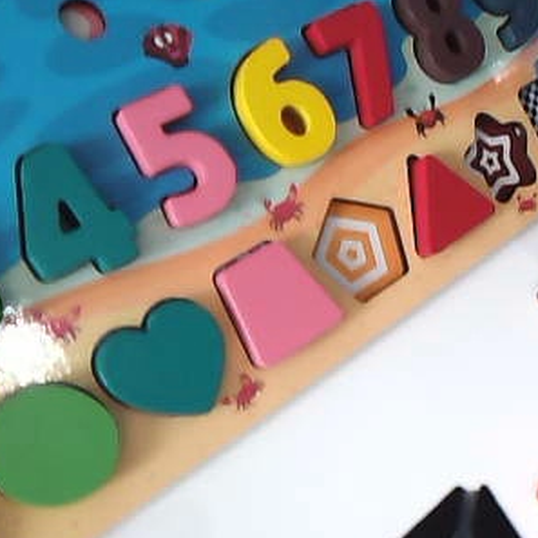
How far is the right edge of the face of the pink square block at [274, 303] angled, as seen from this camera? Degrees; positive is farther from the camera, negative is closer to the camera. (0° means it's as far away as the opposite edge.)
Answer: 17
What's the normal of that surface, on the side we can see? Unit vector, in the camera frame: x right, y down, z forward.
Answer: x=0.29, y=-0.20, z=-0.94
